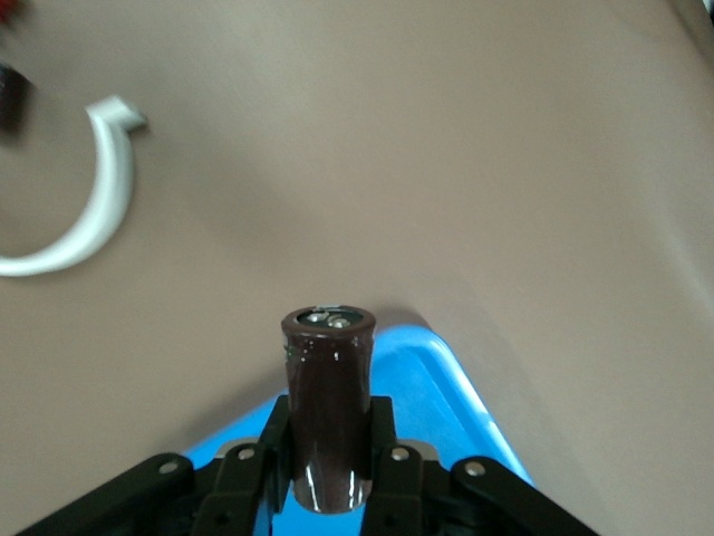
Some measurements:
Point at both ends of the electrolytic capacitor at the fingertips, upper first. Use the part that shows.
329,306 and 333,514

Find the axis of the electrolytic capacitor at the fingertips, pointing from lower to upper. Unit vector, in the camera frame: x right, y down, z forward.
[0.00, -0.98, -0.19]

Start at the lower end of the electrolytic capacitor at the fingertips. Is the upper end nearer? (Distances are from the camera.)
Yes

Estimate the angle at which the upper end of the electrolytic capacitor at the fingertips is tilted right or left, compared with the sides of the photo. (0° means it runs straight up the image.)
1 degree left

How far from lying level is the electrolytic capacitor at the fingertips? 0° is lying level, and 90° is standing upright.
6 degrees

